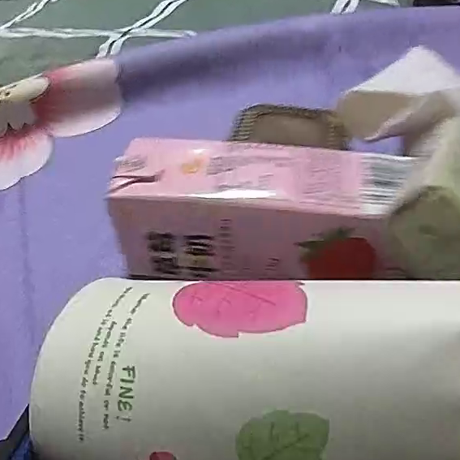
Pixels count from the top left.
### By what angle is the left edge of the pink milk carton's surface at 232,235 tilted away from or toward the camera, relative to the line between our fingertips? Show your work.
Normal (right, down, forward): (-0.22, 0.66, -0.72)
Line between the fingertips: (1.00, 0.01, 0.03)
Result: 14 degrees away

